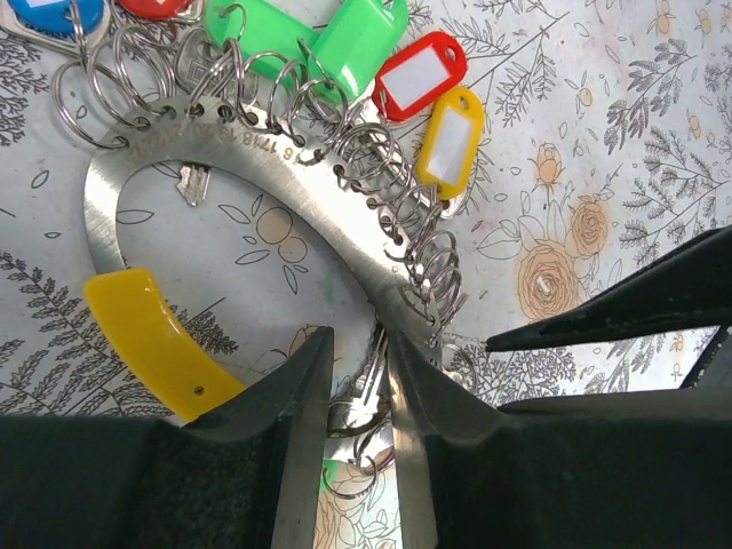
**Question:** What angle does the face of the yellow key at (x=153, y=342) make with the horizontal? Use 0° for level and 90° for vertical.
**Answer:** 1 degree

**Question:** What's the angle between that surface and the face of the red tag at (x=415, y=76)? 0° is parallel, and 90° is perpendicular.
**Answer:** 2 degrees

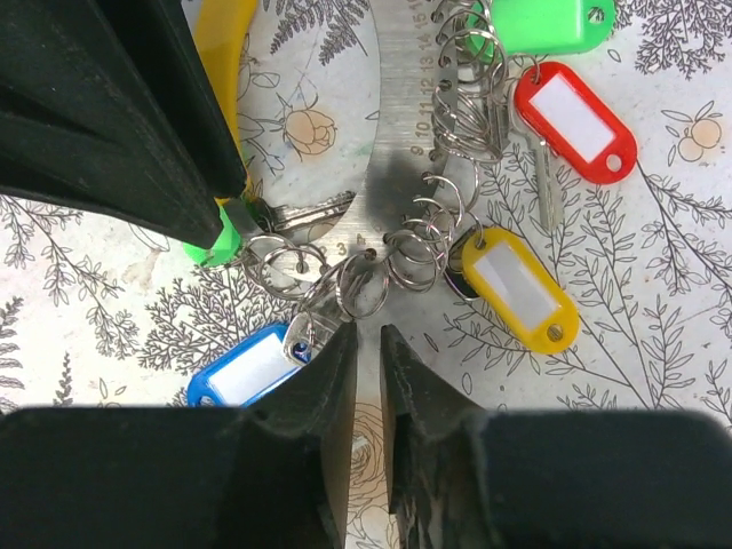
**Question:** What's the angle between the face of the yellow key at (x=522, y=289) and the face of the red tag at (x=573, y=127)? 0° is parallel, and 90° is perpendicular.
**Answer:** 4 degrees

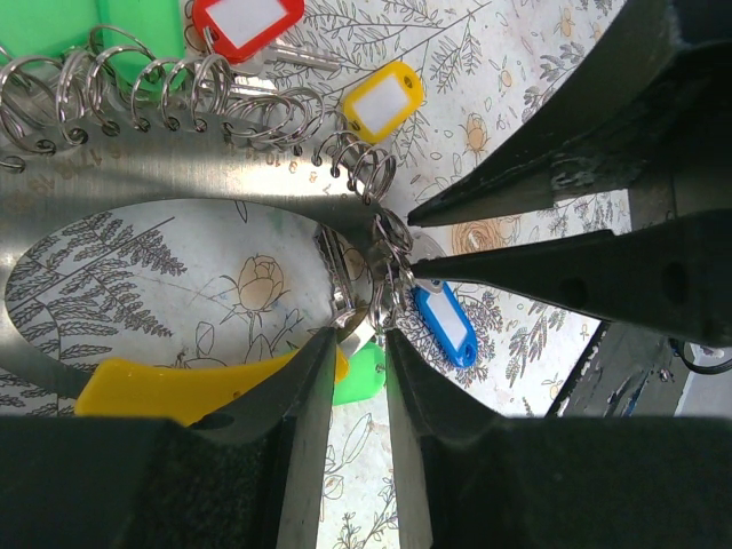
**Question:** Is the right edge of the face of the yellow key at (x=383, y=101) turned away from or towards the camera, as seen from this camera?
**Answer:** away from the camera

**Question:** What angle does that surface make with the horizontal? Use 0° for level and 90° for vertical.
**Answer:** 3 degrees

